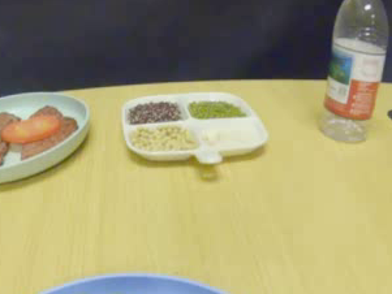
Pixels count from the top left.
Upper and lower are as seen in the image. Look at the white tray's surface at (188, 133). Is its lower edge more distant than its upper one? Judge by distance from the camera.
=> No.
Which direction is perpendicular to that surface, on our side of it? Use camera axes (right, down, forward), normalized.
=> (0.02, -0.85, -0.53)
